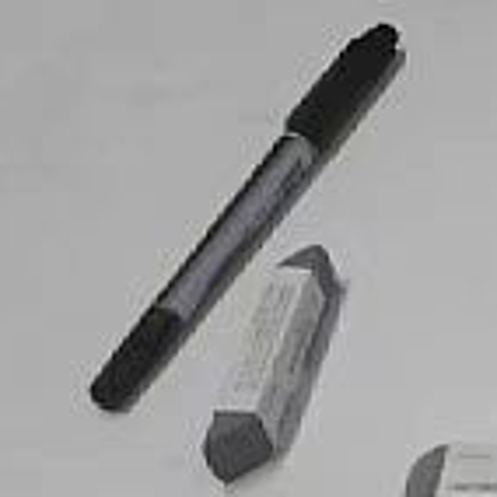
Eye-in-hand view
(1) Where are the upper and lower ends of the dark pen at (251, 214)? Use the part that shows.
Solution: (393, 28) and (102, 407)
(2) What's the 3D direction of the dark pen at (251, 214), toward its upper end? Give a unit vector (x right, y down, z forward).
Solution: (0.51, -0.72, 0.48)
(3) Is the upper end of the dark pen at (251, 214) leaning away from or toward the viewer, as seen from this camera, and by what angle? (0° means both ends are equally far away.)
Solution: 30 degrees away
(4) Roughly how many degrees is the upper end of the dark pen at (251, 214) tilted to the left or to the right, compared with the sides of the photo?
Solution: 37 degrees right
